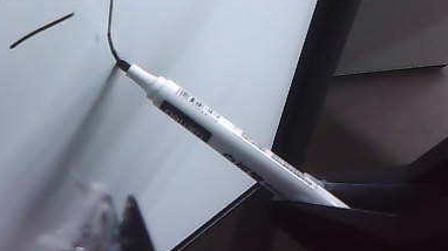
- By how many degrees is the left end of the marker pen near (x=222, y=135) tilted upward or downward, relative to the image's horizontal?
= up by 35 degrees
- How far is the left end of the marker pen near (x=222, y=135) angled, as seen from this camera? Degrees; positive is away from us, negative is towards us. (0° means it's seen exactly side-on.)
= 3
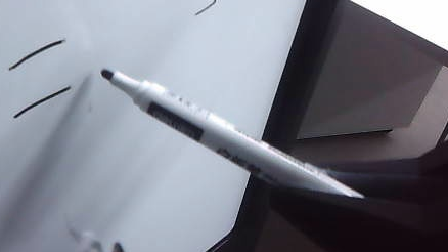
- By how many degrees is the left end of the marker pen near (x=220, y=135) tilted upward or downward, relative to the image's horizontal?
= up by 28 degrees
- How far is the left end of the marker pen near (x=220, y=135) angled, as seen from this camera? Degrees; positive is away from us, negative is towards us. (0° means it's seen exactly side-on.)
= 1
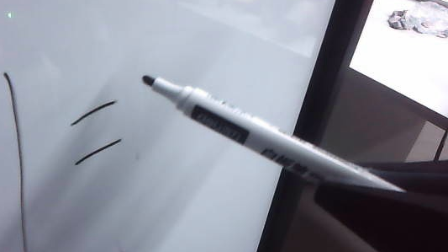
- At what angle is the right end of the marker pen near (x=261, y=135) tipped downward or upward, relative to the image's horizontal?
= down by 26 degrees
